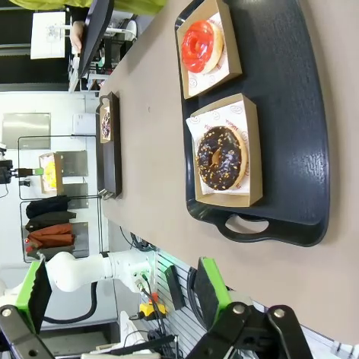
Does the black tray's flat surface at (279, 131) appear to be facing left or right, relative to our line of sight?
left
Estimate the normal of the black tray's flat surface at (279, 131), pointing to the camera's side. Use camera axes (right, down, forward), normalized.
(-0.86, 0.03, -0.51)
